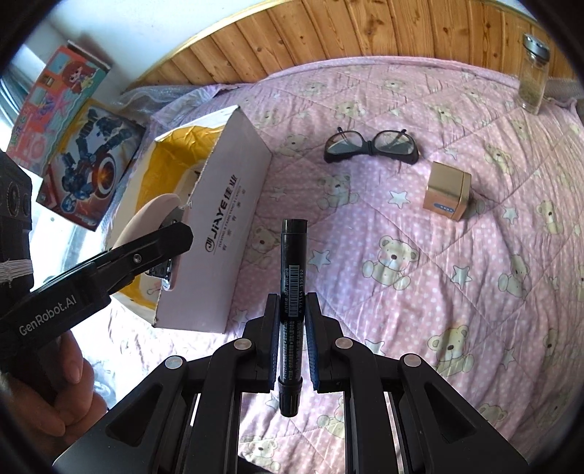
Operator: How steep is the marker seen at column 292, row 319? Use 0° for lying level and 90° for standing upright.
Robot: 18 deg.
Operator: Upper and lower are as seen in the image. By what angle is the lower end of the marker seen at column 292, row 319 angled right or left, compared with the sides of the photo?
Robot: 1 deg left.
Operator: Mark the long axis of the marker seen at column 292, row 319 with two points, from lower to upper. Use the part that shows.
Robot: column 289, row 417 and column 294, row 219
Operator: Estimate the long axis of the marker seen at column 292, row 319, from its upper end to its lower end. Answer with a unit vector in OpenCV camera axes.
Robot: (-0.02, 1.00, -0.07)
